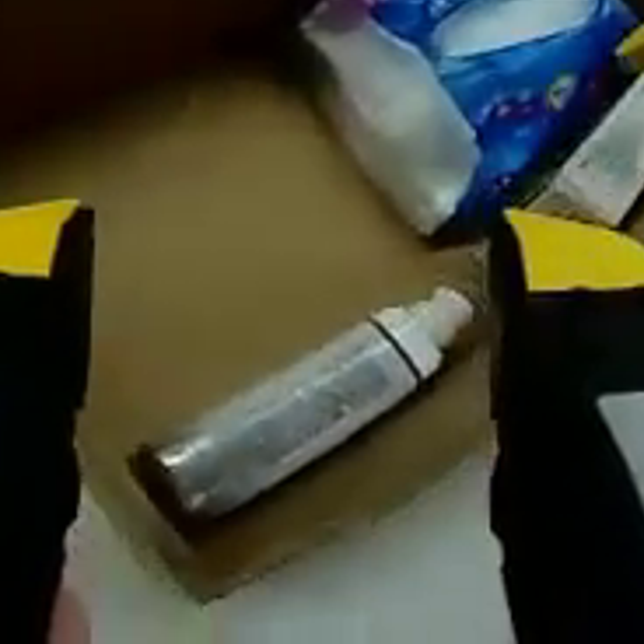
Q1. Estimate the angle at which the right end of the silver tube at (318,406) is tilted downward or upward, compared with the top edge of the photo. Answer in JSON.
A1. {"direction": "up", "degrees": 32}

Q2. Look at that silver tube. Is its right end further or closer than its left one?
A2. Further

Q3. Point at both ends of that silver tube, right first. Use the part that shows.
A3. (471,300) and (155,496)

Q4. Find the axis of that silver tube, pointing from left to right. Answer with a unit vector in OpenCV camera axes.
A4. x=0.76, y=-0.48, z=0.44

